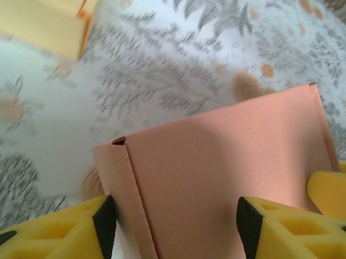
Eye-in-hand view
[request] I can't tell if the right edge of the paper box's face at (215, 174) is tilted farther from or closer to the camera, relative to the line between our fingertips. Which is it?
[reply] Farther from the camera
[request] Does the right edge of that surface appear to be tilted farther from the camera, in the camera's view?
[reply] Yes
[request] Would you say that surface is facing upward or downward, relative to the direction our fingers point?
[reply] Upward
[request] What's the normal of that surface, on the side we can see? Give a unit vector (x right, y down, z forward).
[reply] [0.47, -0.12, -0.88]
